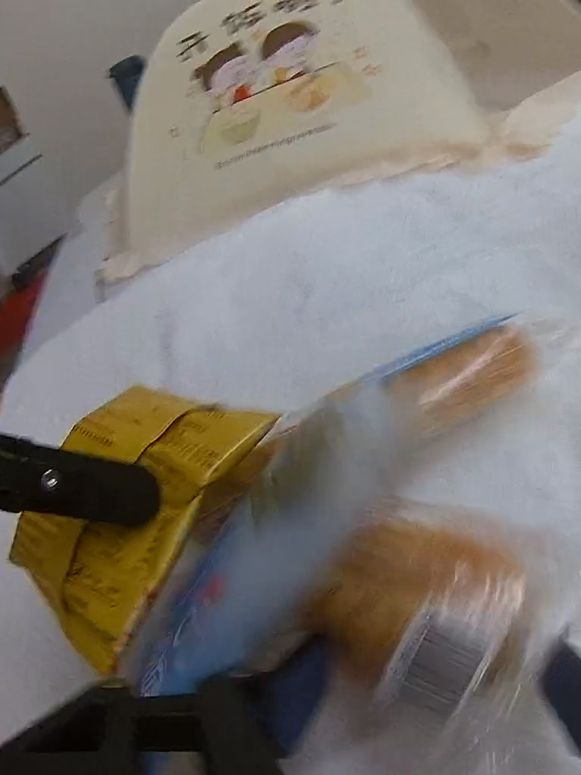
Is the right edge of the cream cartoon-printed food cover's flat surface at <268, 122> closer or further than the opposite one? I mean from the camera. Closer.
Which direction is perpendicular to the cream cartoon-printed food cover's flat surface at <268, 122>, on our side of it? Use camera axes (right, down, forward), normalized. x=-0.36, y=0.16, z=-0.92
